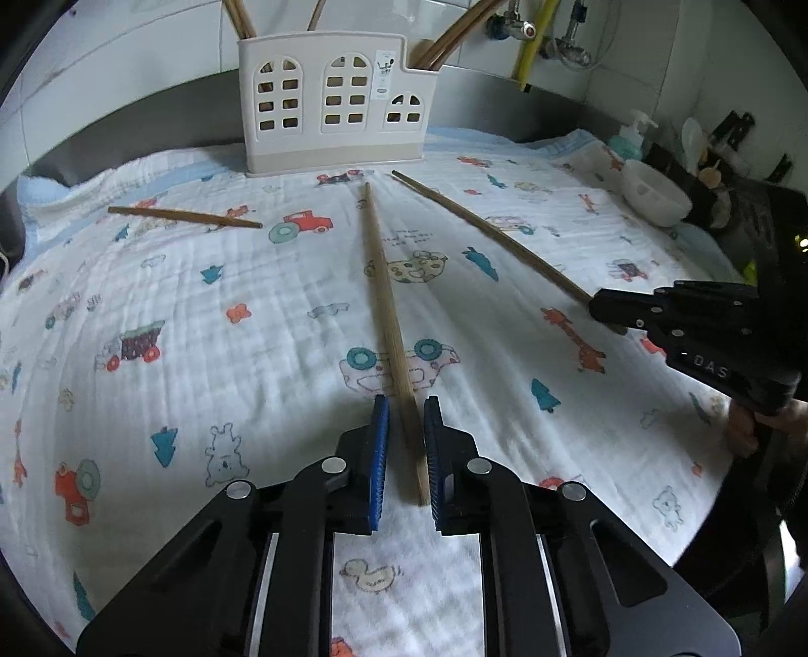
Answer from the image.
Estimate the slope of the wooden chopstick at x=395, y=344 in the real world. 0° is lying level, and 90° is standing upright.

0 degrees

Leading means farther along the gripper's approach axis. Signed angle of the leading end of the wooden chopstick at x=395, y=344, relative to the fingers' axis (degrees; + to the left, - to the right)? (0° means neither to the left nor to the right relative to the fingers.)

13

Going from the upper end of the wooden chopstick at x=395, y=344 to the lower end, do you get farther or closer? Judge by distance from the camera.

closer

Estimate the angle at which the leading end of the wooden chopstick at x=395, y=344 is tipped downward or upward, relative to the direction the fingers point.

up by 37 degrees

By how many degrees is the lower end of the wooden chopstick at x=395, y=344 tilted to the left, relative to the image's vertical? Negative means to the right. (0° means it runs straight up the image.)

-11

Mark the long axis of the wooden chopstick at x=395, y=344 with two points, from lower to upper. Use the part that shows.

x=428, y=504 and x=364, y=183

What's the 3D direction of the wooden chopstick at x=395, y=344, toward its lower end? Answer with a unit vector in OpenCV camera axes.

x=0.18, y=0.79, z=-0.59

